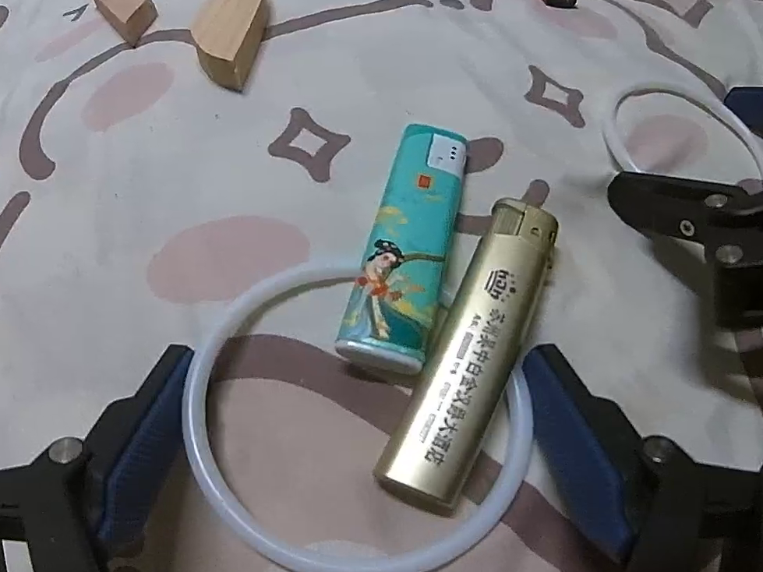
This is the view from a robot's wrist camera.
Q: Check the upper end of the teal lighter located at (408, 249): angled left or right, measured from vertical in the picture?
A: right
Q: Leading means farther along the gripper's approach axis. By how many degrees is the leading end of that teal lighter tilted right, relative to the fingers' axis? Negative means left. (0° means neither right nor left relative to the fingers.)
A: 19
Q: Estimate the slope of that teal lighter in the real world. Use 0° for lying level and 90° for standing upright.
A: 2°
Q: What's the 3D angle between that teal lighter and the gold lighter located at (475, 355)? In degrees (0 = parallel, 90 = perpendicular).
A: 12°
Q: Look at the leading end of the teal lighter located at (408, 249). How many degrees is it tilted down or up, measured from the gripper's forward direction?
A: 36° up
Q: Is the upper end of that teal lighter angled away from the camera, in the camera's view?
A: yes
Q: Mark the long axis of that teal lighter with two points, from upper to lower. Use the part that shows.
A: (438, 128) and (376, 370)
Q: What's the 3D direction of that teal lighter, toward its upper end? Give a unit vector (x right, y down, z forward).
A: (0.24, -0.82, 0.52)
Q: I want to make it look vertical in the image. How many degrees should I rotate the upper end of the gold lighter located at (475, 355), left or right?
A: turn it 22° left
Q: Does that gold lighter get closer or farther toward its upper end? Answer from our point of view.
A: farther
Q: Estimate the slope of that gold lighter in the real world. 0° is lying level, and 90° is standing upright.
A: 3°
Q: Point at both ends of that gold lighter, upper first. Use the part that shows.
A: (529, 204) and (410, 501)
